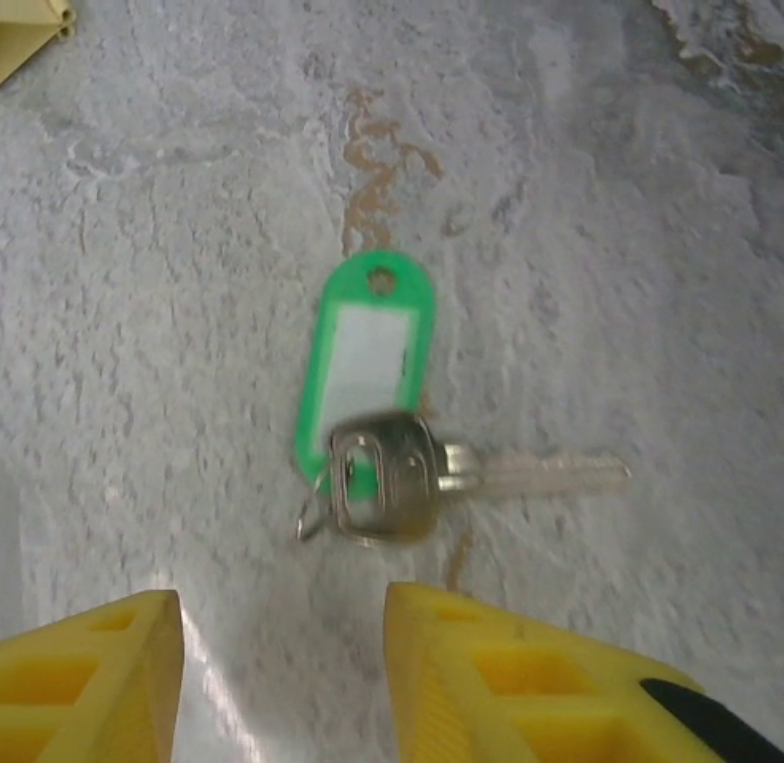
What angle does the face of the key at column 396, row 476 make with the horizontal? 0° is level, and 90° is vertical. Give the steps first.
Normal (right, down, forward): (-0.20, -0.02, -0.98)
Up: (-0.06, -0.14, -0.99)
Result: 11°

